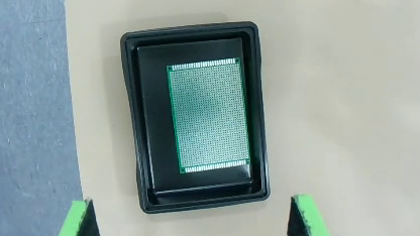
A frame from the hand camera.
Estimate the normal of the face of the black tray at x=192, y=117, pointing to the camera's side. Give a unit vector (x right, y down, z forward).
x=0.11, y=0.16, z=-0.98
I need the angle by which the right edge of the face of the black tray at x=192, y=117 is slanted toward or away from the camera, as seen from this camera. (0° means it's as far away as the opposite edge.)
away by 4°
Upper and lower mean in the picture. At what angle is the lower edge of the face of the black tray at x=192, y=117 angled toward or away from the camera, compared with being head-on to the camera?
away by 9°
